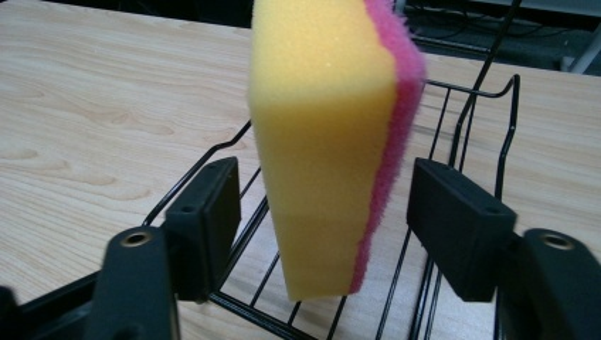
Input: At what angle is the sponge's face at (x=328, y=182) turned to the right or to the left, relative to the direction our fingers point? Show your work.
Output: Normal (right, down, forward): (0.02, 0.76, -0.65)
Fingers: (-0.01, -0.31, 0.95)
Result: 1° to the right
